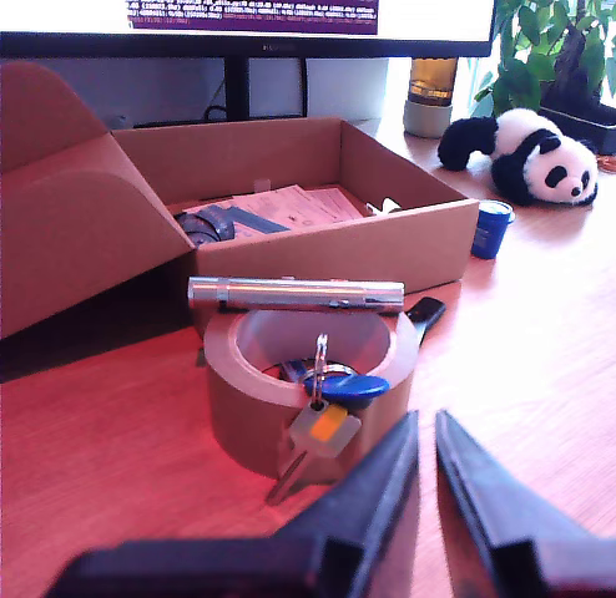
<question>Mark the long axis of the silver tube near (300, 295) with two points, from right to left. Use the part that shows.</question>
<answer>(403, 297) and (187, 293)</answer>
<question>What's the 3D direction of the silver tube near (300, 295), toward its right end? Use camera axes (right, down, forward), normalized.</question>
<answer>[1.00, 0.02, 0.03]</answer>
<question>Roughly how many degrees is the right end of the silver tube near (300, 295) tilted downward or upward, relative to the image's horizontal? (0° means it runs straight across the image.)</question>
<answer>Downward by 1 degree</answer>
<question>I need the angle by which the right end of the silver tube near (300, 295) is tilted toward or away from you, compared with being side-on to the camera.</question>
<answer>Away from me by 1 degree</answer>
